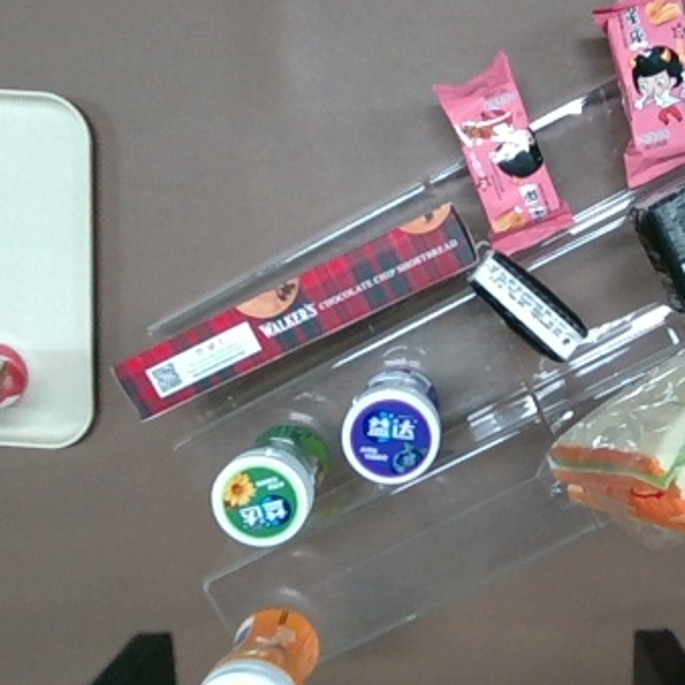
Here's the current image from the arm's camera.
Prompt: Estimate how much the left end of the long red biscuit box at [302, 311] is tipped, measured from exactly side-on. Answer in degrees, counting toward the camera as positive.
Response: -13

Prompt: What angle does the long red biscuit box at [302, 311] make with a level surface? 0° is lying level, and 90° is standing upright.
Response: 0 deg.

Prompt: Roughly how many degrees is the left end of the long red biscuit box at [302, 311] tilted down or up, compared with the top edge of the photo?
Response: Down by 26 deg.

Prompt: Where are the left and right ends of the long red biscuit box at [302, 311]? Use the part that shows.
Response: [128, 397] and [467, 231]

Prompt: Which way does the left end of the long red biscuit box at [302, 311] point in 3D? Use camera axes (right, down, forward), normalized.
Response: x=-0.88, y=0.43, z=0.19

